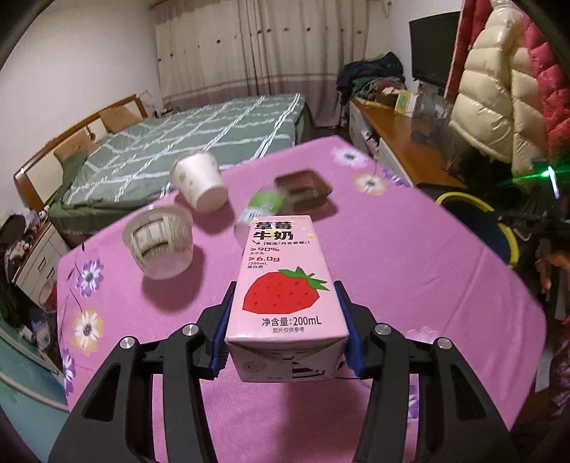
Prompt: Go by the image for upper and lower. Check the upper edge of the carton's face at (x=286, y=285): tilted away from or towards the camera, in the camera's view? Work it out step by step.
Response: Normal (right, down, forward): x=-0.01, y=-0.89, z=-0.45
Result: Away.

